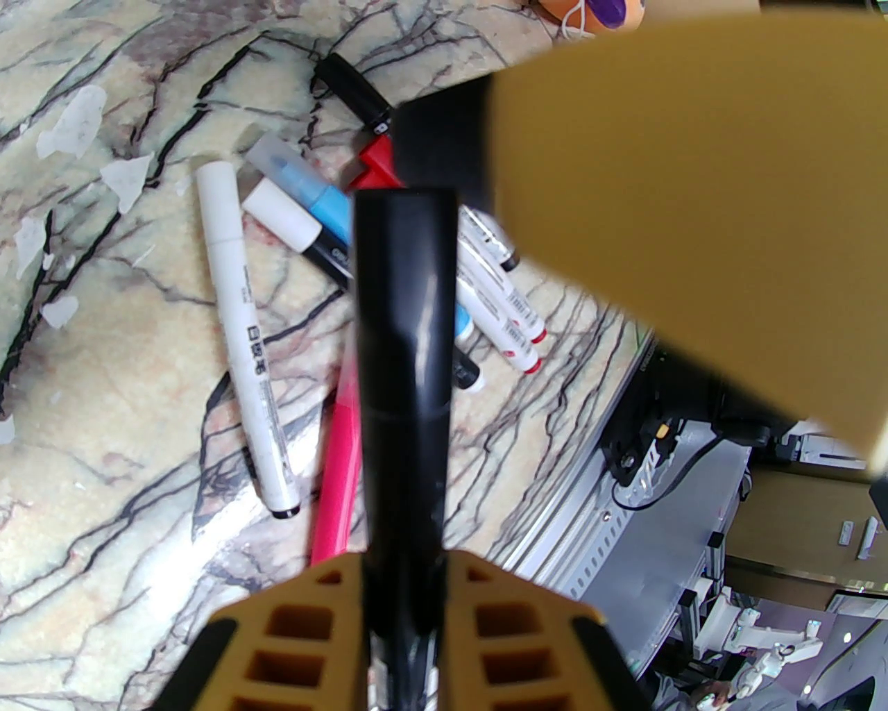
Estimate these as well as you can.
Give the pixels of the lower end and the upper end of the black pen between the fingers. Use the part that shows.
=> column 405, row 710 and column 403, row 188
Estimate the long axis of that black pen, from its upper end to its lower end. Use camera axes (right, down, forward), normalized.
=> (-0.02, 0.94, 0.34)
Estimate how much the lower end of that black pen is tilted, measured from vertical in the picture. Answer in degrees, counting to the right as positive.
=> 0
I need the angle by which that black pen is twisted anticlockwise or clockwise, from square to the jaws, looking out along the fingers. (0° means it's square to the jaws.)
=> Anticlockwise by 1°.
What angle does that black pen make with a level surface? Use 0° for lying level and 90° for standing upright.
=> 12°.
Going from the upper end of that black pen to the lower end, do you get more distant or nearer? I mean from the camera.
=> More distant.
